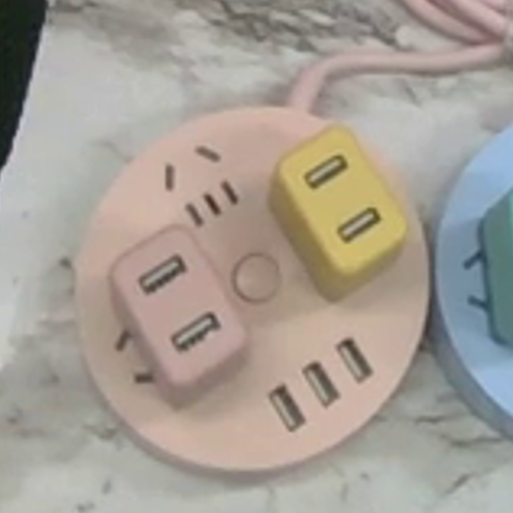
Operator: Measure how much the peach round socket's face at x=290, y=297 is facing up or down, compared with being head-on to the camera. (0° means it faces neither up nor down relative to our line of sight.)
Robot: Up by 9 degrees
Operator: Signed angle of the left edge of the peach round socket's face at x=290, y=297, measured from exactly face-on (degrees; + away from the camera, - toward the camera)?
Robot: -5
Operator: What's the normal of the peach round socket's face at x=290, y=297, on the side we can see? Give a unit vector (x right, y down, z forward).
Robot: [0.07, -0.18, -0.98]
